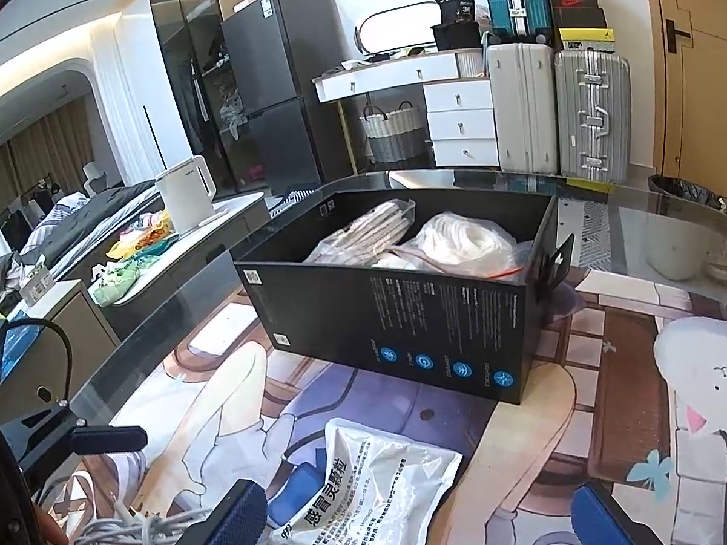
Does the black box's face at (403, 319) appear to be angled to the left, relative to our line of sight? yes
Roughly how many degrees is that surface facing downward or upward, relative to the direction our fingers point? 35° downward
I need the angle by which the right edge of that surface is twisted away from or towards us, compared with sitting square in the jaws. 24° towards us
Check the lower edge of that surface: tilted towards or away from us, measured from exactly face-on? away from us
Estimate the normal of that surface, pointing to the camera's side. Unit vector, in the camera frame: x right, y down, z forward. (-0.50, 0.51, -0.70)
